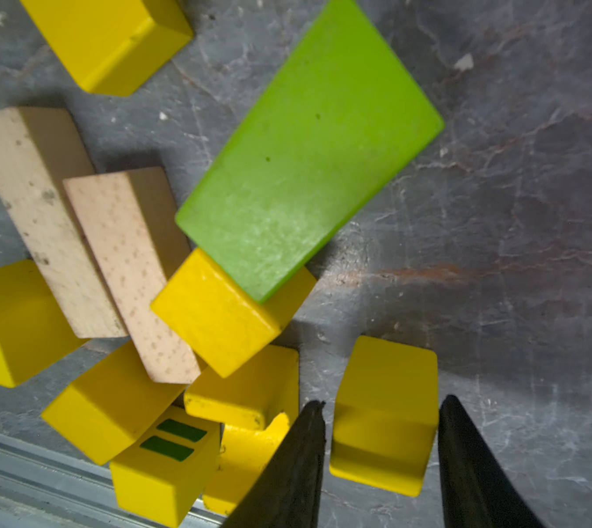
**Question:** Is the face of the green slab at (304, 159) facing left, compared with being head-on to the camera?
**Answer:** yes

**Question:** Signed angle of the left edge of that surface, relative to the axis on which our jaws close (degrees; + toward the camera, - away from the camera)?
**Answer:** -8

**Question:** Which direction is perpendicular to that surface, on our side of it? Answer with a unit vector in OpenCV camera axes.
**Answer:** [-0.38, 0.39, -0.84]

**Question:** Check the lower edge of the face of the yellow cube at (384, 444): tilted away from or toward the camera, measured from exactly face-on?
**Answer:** away

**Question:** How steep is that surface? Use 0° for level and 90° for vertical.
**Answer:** 11 degrees

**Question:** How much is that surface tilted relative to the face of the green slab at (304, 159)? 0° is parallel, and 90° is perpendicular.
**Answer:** 11 degrees

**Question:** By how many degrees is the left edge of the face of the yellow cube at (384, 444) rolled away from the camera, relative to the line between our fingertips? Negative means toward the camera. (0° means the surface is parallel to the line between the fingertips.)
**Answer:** 7

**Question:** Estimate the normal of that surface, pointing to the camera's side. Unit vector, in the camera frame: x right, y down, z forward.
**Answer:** [-0.38, 0.21, -0.90]

